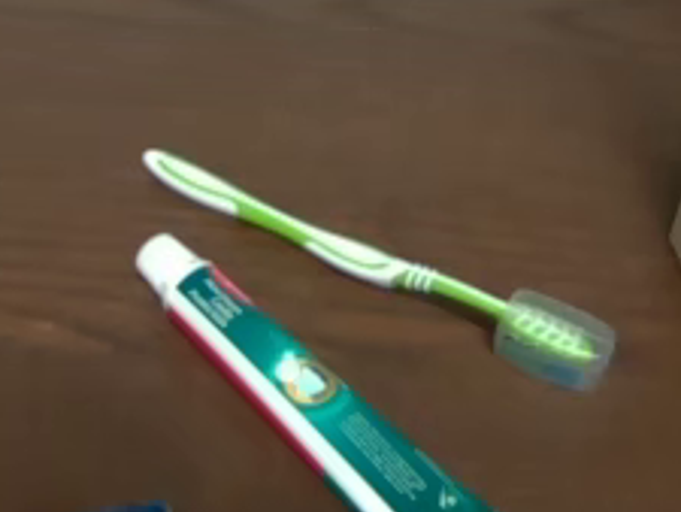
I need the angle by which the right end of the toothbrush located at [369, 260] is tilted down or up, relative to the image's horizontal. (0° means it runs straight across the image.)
down by 23 deg
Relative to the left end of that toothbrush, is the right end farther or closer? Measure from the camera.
closer
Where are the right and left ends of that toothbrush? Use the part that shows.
[609, 360] and [139, 164]
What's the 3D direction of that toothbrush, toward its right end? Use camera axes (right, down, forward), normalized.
(0.86, 0.36, -0.36)
